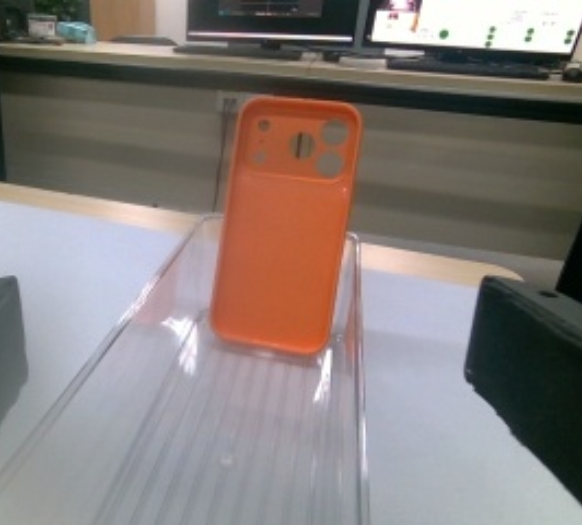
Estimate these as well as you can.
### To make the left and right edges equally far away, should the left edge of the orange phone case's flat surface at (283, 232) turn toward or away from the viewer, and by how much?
turn it toward the viewer by 4°

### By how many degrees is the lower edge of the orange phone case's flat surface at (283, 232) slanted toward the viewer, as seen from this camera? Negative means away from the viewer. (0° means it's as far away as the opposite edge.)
4

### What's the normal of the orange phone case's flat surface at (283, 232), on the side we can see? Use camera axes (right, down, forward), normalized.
[-0.05, 0.00, -1.00]

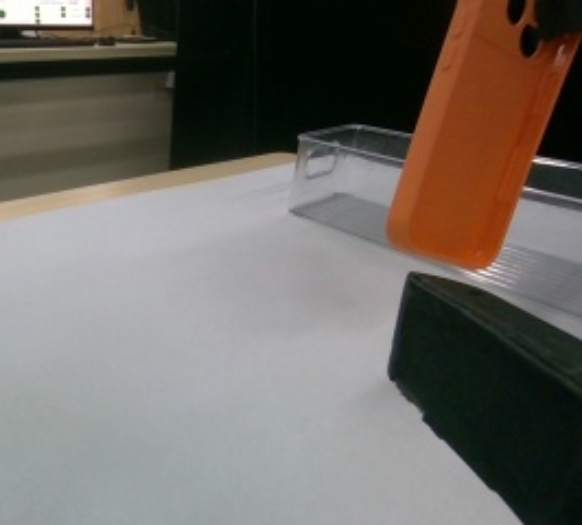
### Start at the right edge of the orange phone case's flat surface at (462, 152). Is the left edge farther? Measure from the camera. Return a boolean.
false

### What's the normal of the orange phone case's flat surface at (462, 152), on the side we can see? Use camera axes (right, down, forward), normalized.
[0.57, 0.19, -0.80]

